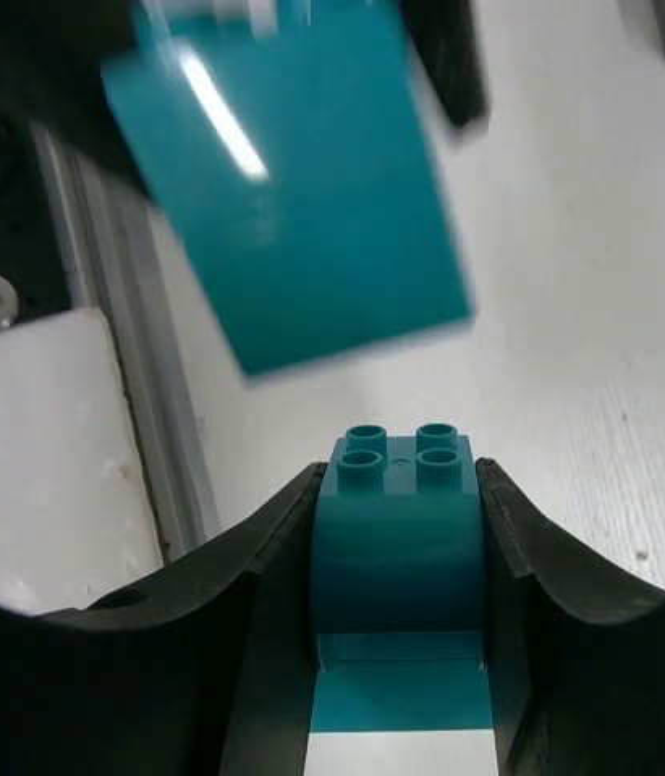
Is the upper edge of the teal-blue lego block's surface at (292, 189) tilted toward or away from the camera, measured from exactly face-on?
Toward the camera
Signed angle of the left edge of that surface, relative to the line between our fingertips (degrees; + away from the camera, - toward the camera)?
-1
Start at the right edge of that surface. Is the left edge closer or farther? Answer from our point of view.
Farther
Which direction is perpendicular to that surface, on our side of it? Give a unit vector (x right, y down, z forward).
x=-0.12, y=0.47, z=-0.87
